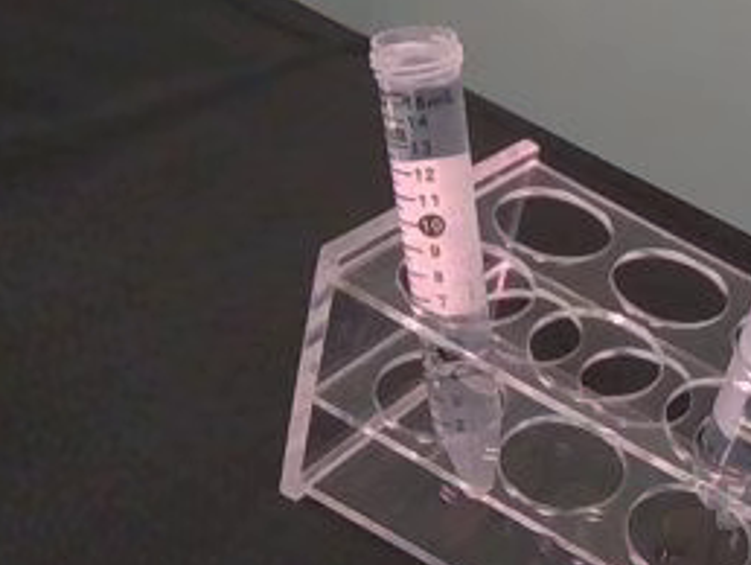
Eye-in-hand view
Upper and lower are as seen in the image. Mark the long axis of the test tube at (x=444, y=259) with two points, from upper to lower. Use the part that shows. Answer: (x=413, y=28) and (x=477, y=494)
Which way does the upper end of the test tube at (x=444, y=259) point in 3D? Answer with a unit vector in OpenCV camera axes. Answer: [-0.15, -0.86, -0.49]
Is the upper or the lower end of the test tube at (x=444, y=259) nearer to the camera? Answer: upper
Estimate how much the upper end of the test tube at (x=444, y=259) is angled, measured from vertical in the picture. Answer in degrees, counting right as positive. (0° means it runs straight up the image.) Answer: -8
